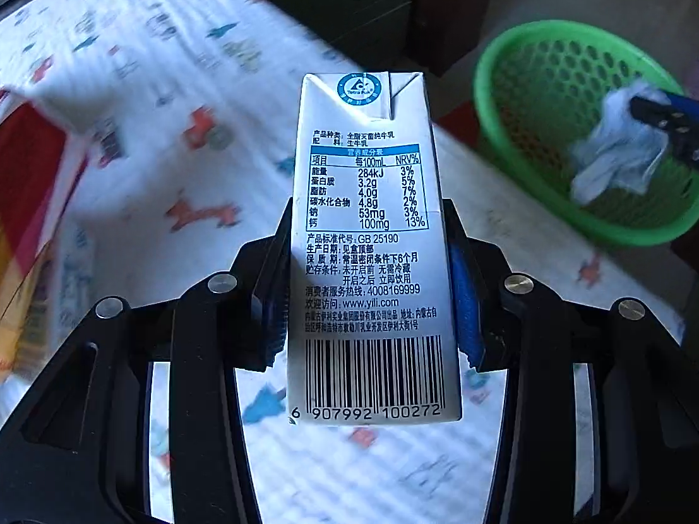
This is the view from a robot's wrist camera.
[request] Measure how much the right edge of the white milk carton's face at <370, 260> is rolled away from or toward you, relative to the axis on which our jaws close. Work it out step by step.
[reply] Normal (right, down, forward): (-0.07, -0.27, -0.96)
Line between the fingertips: (1.00, 0.01, -0.04)
Result: 2 deg toward me
